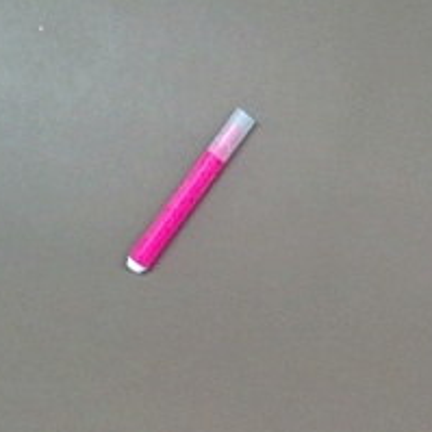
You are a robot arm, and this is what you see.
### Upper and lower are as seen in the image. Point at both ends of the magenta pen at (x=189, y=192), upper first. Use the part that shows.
(x=246, y=113) and (x=133, y=271)

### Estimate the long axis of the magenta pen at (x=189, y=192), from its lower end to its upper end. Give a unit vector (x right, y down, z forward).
x=0.59, y=-0.81, z=0.01

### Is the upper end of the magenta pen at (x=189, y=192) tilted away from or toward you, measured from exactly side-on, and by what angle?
away by 1°

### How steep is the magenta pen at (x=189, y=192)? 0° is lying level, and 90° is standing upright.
3°

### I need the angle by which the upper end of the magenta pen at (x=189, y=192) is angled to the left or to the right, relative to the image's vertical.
right by 36°

